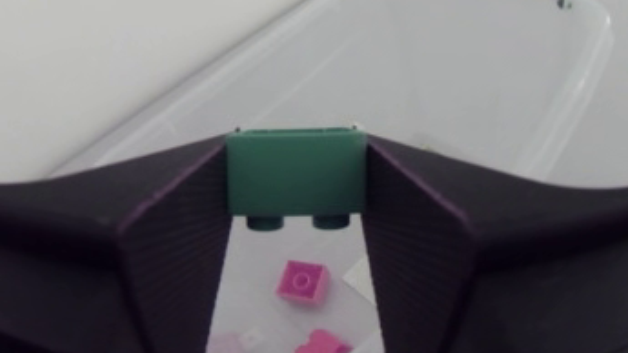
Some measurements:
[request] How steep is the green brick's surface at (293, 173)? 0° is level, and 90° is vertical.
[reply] 52°
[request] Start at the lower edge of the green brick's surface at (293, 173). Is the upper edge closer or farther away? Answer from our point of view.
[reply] closer
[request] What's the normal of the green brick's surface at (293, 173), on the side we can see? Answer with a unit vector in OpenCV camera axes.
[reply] [0.03, 0.23, -0.97]
